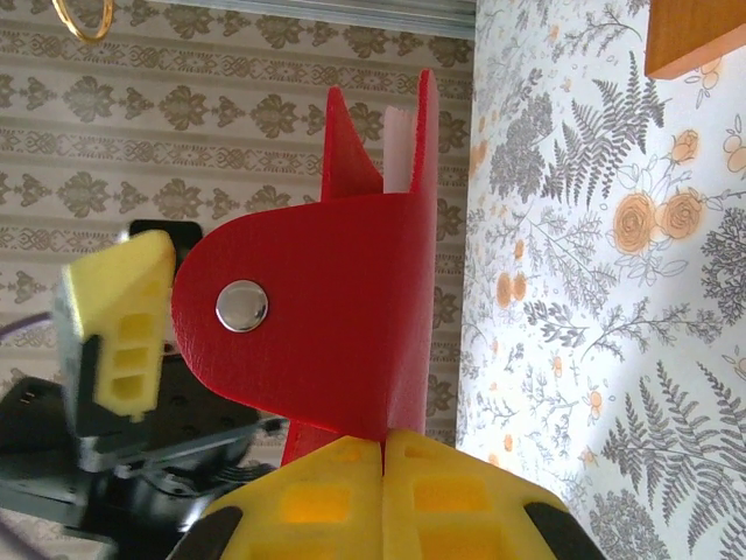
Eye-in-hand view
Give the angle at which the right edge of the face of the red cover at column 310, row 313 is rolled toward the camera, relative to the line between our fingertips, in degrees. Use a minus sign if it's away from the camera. 4
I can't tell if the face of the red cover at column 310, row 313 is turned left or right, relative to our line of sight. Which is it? Left.
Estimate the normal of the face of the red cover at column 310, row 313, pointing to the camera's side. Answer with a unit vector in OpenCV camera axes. x=-0.08, y=-0.09, z=-0.99
